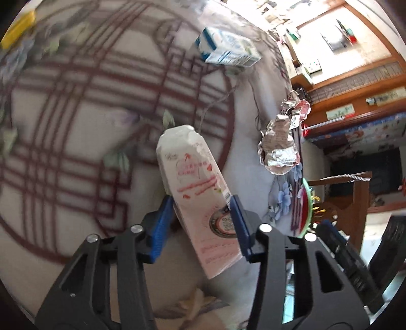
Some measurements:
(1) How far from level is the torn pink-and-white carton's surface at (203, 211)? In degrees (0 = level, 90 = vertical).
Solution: 27 deg
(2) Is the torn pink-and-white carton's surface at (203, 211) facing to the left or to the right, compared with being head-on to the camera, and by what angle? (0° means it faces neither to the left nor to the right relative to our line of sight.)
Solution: 5 deg right
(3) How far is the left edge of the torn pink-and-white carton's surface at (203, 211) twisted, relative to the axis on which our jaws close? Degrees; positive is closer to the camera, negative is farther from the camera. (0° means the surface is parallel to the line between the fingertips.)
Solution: 4
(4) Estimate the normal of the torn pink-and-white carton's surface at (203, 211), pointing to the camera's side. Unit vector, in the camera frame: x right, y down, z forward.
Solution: x=0.09, y=0.02, z=-1.00
